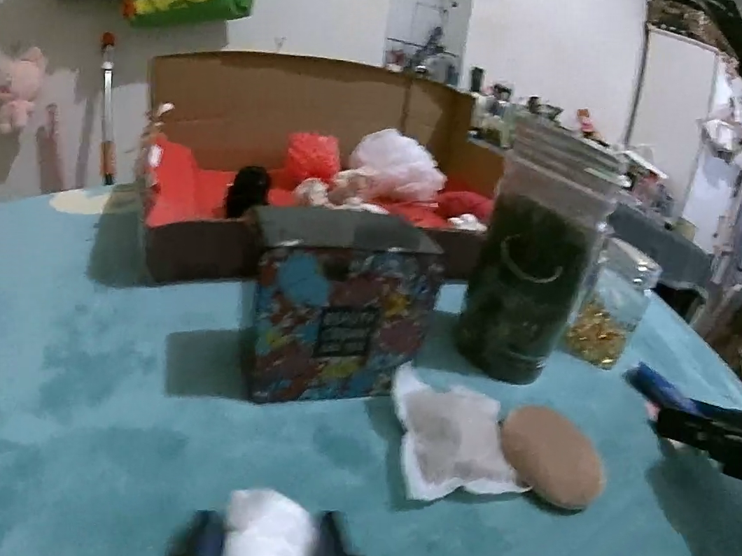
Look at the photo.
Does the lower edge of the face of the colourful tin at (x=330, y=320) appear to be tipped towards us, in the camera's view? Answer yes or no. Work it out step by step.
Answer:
Normal (right, down, forward): x=0.36, y=0.47, z=-0.81
Result: no
